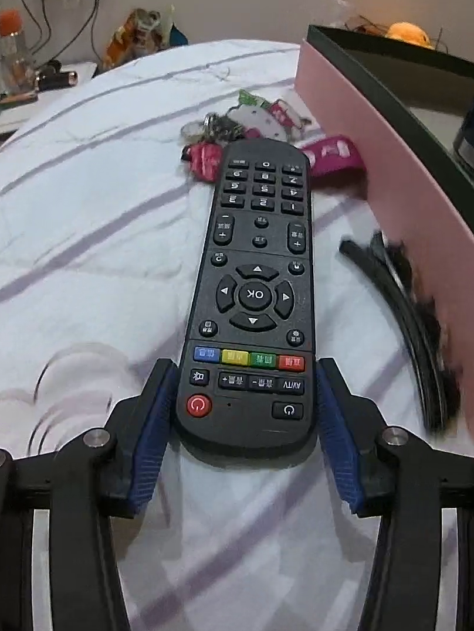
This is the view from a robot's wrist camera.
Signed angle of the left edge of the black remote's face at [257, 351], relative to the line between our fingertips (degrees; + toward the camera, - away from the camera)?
2
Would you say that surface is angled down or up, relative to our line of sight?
up
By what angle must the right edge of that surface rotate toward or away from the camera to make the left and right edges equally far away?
turn it toward the camera by 5°
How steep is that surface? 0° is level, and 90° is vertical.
5°
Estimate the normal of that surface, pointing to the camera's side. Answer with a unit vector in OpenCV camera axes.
x=0.03, y=-0.46, z=-0.89
